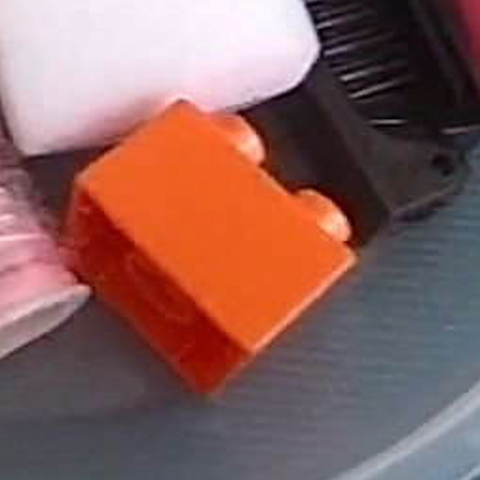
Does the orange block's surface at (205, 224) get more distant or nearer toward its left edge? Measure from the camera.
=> Nearer.
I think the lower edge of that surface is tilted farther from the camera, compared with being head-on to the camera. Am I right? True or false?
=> False.
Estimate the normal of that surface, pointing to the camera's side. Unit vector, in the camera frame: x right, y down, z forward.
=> [0.17, -0.28, -0.94]
